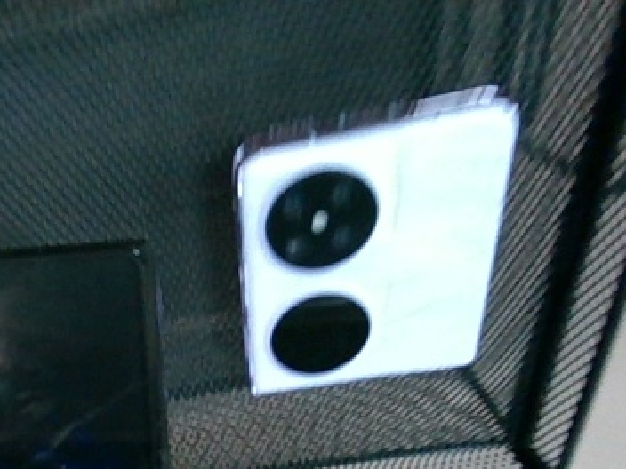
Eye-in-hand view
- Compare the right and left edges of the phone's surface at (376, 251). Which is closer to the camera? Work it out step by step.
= Normal (right, down, forward): x=0.26, y=0.43, z=-0.87
Result: Left.
